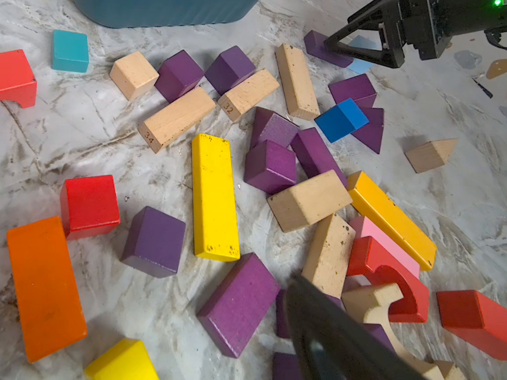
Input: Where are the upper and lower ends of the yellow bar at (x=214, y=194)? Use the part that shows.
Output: (x=209, y=133) and (x=219, y=262)
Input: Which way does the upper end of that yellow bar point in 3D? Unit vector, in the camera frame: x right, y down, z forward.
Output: x=-0.11, y=-0.95, z=0.29
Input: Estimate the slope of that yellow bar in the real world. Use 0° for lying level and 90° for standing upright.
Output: 2°
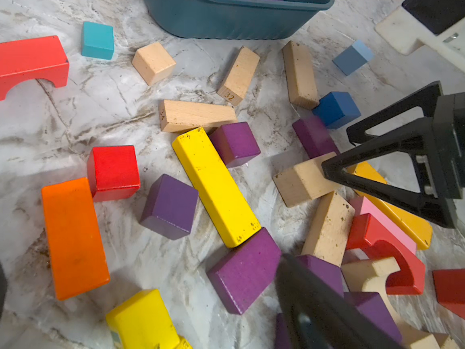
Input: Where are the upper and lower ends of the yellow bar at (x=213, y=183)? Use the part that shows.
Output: (x=185, y=131) and (x=245, y=241)
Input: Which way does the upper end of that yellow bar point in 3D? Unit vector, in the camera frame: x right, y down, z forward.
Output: x=-0.49, y=-0.87, z=-0.02
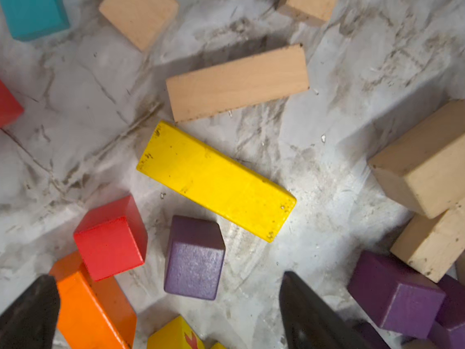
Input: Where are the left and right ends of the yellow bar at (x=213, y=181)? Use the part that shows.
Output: (x=147, y=144) and (x=286, y=222)
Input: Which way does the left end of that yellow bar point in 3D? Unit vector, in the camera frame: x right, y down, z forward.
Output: x=-0.83, y=-0.44, z=-0.33
